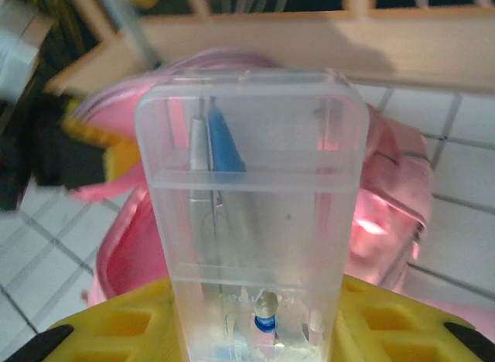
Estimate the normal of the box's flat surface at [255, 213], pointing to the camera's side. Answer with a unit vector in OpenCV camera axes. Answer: (-0.13, 0.38, -0.91)
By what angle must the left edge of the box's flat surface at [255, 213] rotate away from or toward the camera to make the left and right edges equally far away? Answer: turn it 7 degrees toward the camera
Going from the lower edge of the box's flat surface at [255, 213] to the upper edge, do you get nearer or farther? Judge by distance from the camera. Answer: nearer
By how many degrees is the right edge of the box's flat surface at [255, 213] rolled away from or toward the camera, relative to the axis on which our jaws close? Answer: 7 degrees toward the camera
